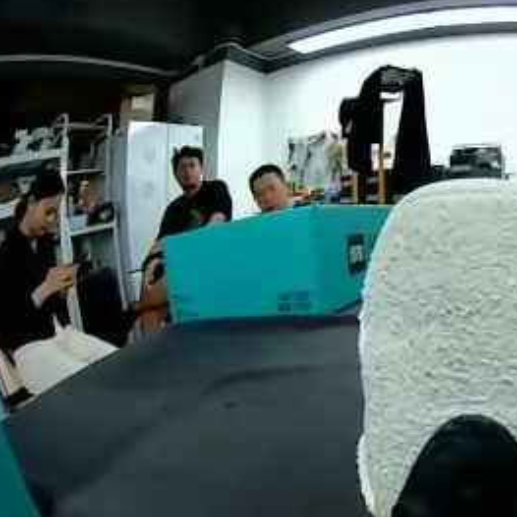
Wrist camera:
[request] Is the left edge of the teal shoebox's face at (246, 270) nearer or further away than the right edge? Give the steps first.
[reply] Normal (right, down, forward): [-0.61, 0.13, -0.78]
Result: Further away
